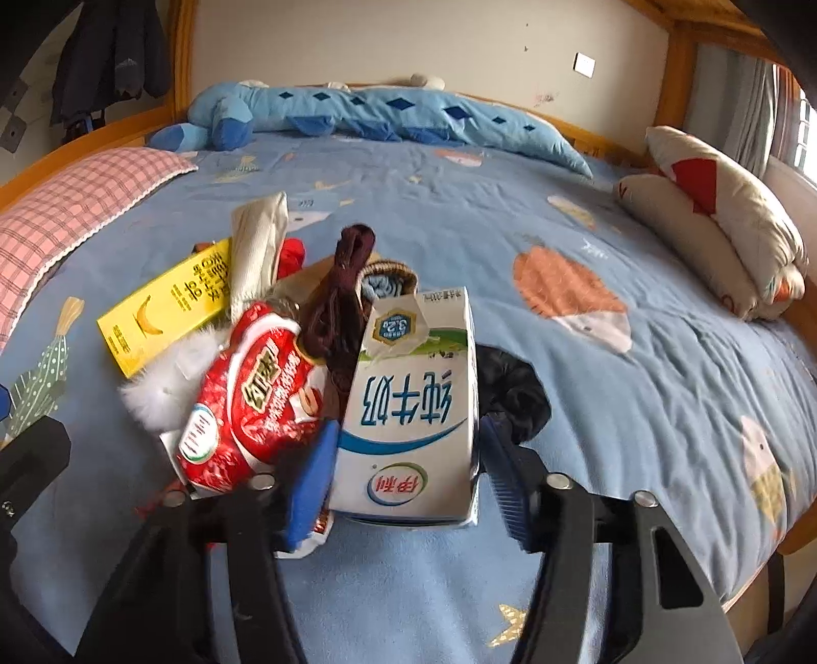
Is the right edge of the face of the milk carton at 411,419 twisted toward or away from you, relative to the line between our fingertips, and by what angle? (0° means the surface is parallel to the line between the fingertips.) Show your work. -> Normal (right, down, forward): (-0.20, -0.68, -0.70)
Line between the fingertips: (1.00, 0.00, 0.01)
Result: 12° toward
